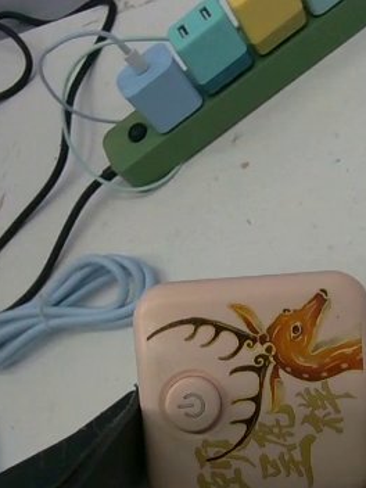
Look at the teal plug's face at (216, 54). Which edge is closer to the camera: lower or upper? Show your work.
Normal (right, down, forward): (0.31, 0.69, -0.65)
Result: the upper edge

